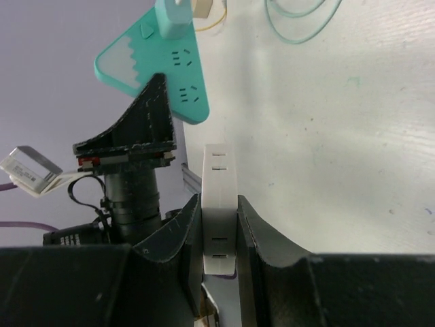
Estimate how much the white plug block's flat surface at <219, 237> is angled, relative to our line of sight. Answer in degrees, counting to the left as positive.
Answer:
-1
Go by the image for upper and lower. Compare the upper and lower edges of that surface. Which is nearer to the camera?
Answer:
the upper edge
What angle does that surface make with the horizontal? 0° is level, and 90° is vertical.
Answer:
64°
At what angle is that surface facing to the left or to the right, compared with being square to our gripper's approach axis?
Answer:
to the right by 1°
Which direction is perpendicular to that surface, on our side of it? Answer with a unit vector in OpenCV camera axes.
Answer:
x=0.00, y=0.38, z=-0.92
